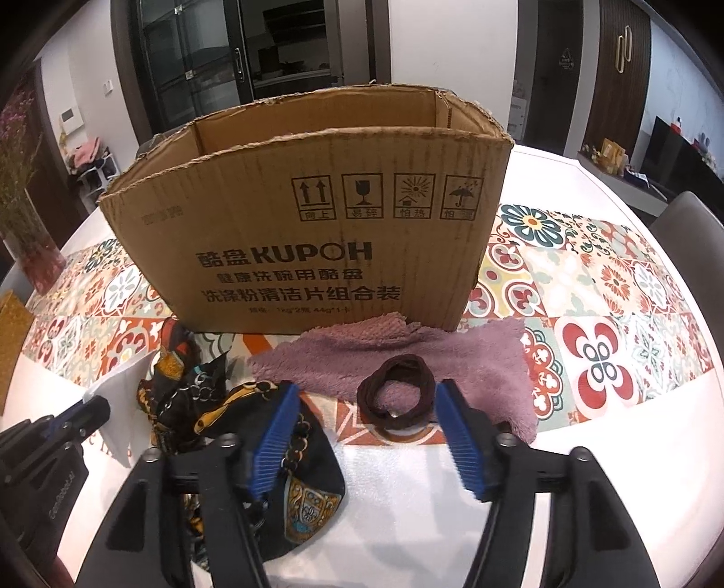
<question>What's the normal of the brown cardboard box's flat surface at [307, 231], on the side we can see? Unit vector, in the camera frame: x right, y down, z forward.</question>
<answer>x=-0.04, y=0.78, z=-0.63</answer>
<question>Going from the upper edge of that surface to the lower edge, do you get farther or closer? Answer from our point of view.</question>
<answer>Farther.</answer>
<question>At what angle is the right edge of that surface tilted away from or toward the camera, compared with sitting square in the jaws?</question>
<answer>2 degrees toward.</answer>
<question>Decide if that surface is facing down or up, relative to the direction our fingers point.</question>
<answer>Down.</answer>
